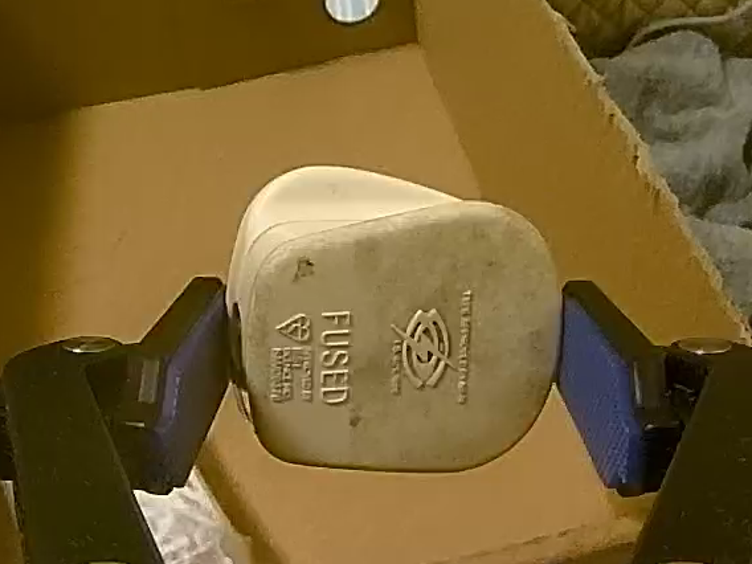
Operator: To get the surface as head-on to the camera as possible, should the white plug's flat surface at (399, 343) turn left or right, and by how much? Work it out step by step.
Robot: Normal (right, down, forward): [0.03, -0.01, -1.00]
Result: Turn it left by 3°.
